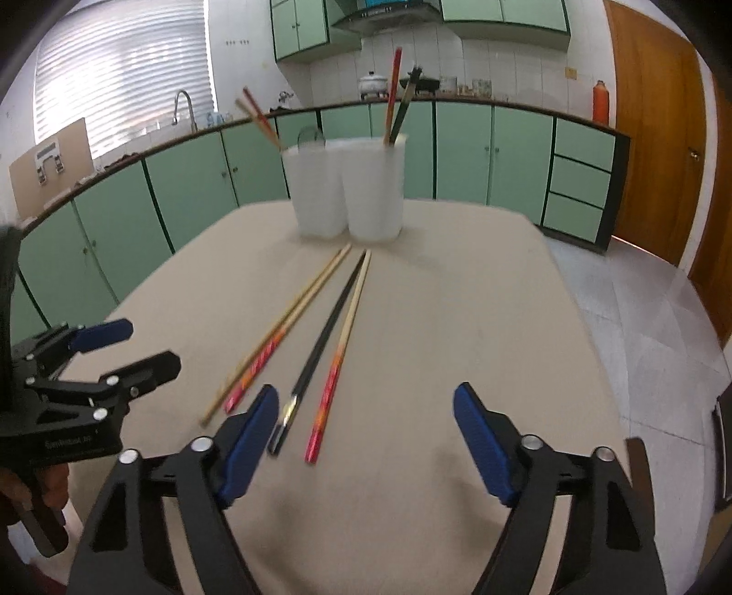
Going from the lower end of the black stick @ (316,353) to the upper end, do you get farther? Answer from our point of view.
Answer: yes
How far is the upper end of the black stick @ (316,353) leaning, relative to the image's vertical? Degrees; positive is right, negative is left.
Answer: 25
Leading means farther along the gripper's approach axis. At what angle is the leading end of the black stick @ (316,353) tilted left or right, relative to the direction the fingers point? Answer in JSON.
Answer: {"direction": "right", "degrees": 14}
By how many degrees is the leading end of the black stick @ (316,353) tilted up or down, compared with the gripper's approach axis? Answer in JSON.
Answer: {"direction": "up", "degrees": 25}
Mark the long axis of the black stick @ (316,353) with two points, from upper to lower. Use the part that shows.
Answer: (366,251) and (270,455)
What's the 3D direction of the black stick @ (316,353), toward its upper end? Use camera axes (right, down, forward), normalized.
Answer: (0.22, -0.59, 0.78)
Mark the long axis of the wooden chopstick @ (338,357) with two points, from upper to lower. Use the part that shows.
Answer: (370,250) and (309,463)
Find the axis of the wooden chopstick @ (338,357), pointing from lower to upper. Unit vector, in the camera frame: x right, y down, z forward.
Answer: (0.15, -0.59, 0.80)
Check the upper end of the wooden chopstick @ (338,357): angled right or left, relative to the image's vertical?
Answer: right
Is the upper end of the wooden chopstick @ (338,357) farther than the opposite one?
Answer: yes
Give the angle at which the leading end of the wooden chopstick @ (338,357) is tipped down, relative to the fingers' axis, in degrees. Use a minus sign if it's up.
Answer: -25
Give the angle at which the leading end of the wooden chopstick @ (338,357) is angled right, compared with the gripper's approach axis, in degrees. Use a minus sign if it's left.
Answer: 9
